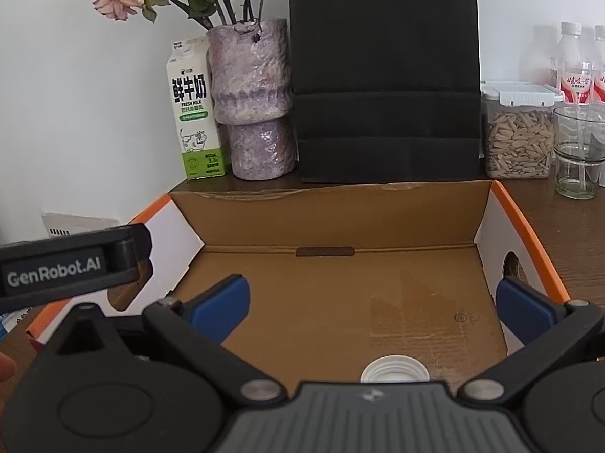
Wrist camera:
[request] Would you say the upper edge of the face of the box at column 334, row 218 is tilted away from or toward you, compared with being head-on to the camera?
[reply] toward me
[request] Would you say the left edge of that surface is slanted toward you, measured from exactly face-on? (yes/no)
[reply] no
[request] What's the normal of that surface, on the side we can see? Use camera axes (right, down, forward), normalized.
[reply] [-0.21, 0.49, -0.84]
